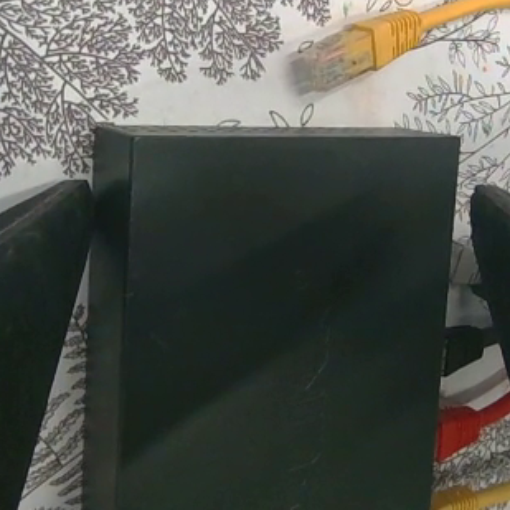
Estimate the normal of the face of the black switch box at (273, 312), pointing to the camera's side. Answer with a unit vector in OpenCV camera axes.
(0.50, 0.27, -0.83)

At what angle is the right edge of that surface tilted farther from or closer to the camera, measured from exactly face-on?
33° farther

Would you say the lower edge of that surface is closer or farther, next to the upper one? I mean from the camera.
farther

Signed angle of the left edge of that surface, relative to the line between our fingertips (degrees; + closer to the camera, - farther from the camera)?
33

